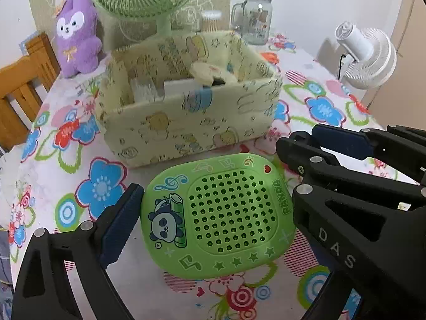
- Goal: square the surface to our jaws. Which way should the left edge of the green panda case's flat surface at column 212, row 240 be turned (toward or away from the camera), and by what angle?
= 0 degrees
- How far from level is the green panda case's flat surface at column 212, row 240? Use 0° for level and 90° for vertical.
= 4 degrees
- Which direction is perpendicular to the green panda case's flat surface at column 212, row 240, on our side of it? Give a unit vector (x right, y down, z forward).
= (0.00, -0.47, -0.88)
